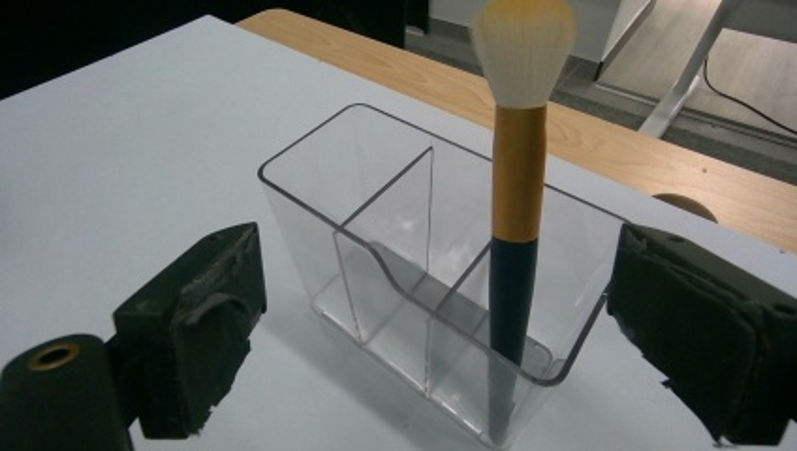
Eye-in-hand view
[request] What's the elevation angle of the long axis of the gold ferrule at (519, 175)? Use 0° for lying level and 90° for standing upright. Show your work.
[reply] Ends: upper (521, 106); lower (517, 241)
Axis, lower to upper (right, down, forward): [-0.09, -0.91, -0.41]
Up: [-0.03, -0.64, -0.76]
Result: 64°.
